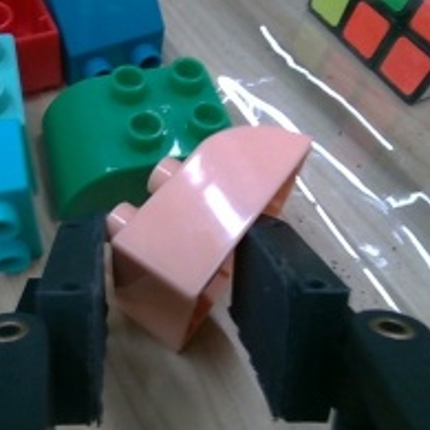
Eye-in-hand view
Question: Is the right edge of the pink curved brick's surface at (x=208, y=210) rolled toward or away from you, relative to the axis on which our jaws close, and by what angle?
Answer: 0 degrees.

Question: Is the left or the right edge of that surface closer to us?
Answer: Left.

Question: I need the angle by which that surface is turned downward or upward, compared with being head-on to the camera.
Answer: Up by 31 degrees.

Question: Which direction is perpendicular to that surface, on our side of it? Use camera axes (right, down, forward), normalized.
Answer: [0.15, -0.50, -0.85]

